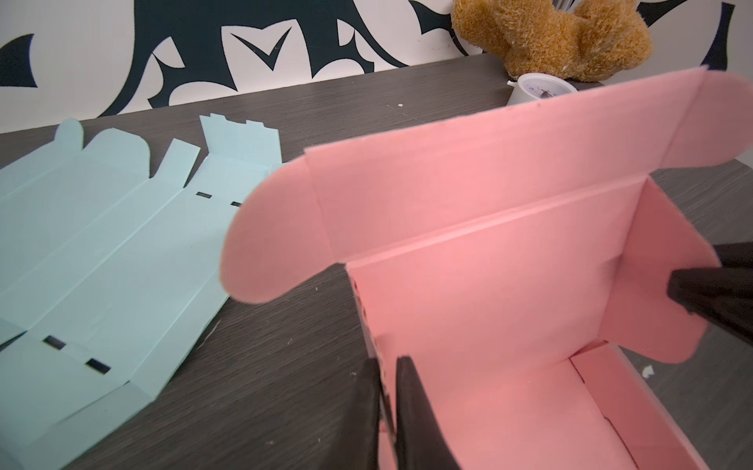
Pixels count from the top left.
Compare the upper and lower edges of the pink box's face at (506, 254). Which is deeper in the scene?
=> lower
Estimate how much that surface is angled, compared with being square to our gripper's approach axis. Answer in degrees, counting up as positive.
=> -5
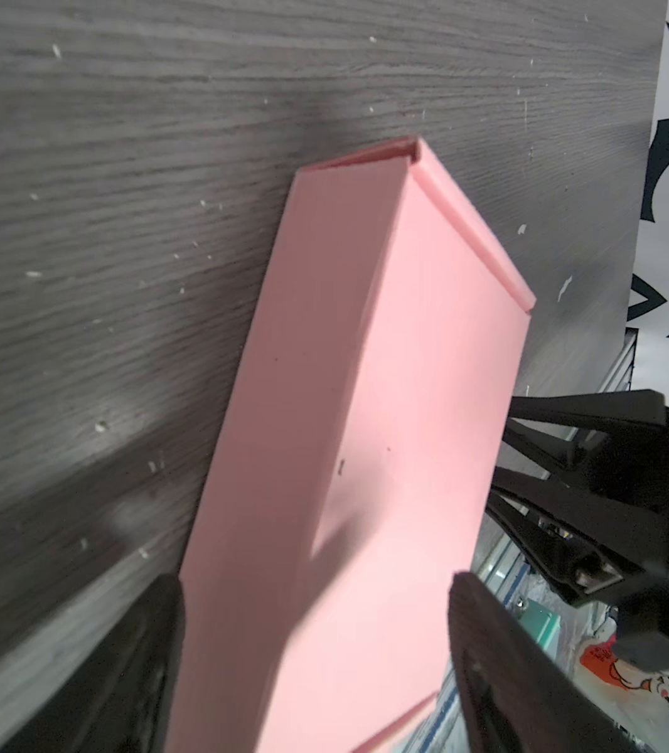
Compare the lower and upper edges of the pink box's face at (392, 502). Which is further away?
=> lower
